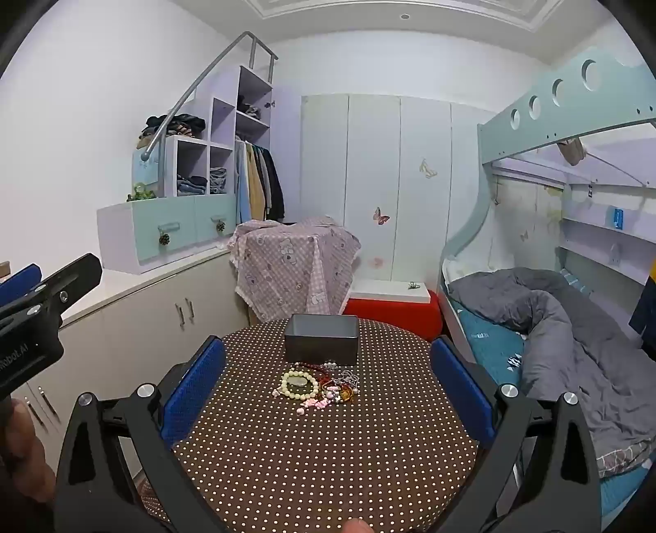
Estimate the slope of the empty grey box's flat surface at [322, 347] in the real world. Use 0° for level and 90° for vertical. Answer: 89 degrees
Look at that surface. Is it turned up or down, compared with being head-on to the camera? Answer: down
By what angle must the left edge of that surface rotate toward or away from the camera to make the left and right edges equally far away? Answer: turn it toward the camera by 5 degrees
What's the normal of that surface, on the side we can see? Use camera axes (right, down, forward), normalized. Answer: x=-0.05, y=0.28, z=-0.96
